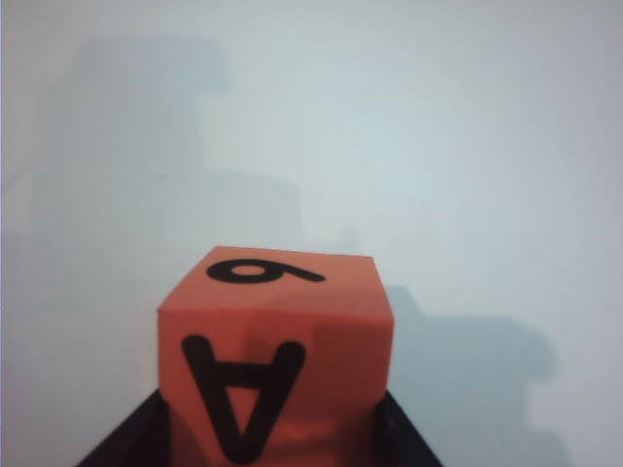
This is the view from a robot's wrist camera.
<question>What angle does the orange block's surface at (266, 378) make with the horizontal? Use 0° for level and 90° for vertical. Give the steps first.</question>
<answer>Normal (right, down, forward): [-0.02, -0.14, -0.99]
Up: [-0.04, -0.23, -0.97]
Result: 5°</answer>
